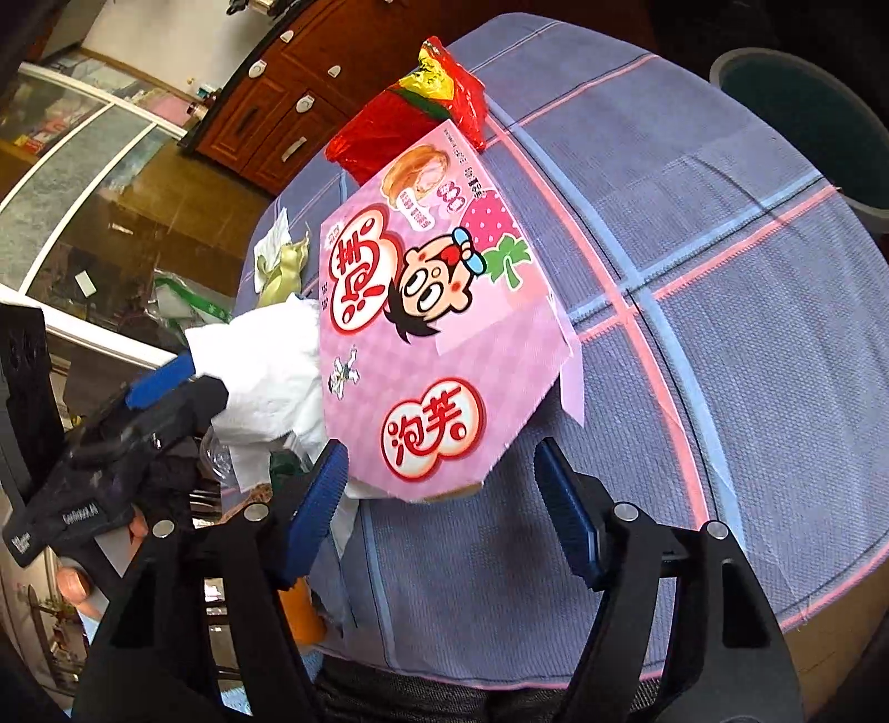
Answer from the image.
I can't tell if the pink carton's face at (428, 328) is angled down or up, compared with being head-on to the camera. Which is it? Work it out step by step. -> Normal (right, down, forward): (-0.56, -0.26, -0.78)
Result: Up
